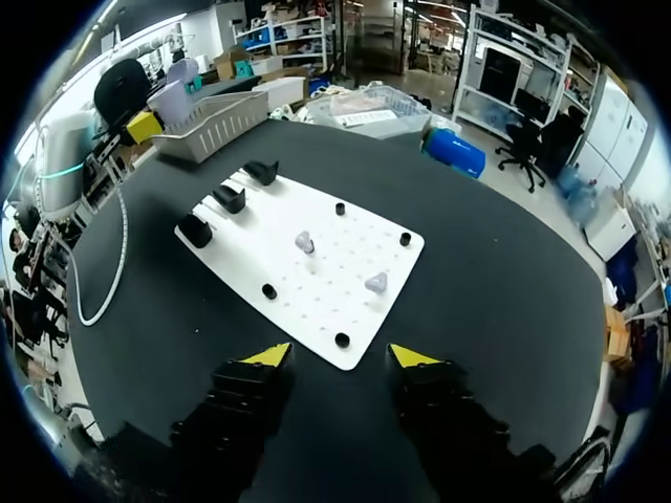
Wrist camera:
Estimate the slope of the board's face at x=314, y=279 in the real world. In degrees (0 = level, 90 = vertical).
1 degree
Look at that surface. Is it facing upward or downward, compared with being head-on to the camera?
Upward
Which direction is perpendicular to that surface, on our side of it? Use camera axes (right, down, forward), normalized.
[-0.05, -0.55, -0.83]
